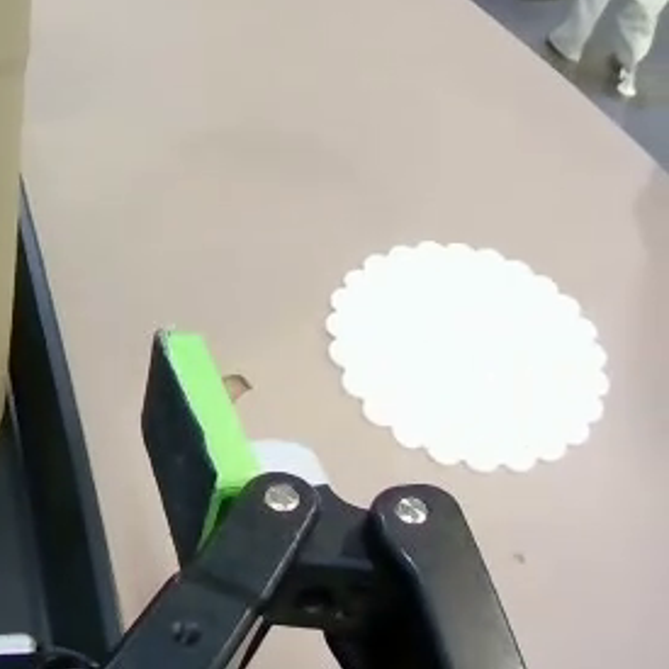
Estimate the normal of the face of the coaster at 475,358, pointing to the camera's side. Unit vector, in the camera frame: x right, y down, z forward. (0.20, -0.70, -0.68)
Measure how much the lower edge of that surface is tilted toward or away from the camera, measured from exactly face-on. 46° toward
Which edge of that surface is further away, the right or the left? right
